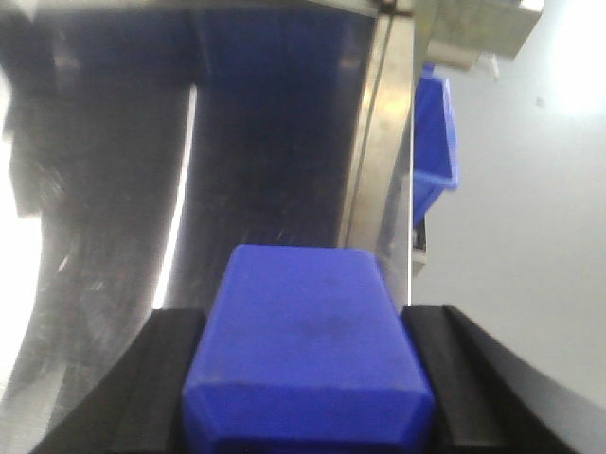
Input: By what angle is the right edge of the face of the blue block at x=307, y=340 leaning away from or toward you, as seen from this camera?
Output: 1 degree away
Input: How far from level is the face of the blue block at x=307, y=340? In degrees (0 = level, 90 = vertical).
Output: 28 degrees
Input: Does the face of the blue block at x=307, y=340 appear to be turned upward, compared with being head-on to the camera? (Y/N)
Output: Y
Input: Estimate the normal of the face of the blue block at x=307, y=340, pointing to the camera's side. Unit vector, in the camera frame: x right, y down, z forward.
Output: [0.00, -0.91, -0.41]
